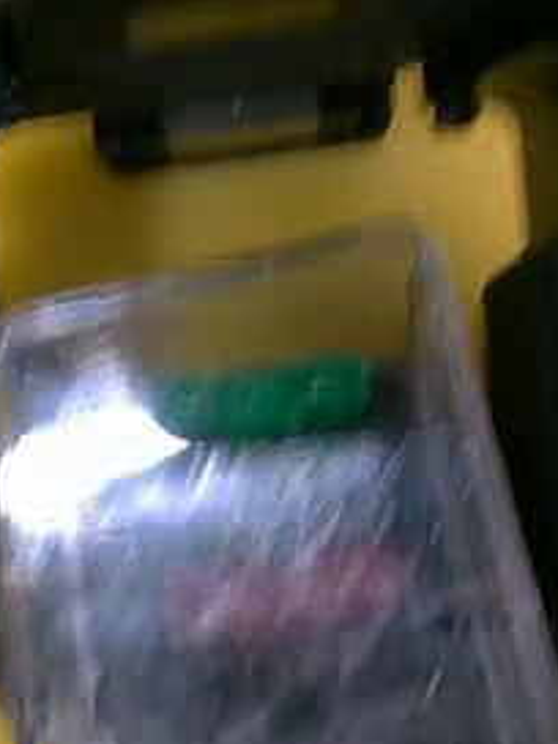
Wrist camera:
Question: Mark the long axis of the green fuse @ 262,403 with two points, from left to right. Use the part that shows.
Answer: 154,413 and 372,393

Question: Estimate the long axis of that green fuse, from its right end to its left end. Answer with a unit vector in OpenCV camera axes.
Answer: (-0.99, 0.09, 0.05)

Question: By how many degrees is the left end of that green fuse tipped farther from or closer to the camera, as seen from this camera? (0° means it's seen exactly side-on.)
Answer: 4 degrees farther

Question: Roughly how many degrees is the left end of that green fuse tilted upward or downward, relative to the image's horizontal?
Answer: 5 degrees down

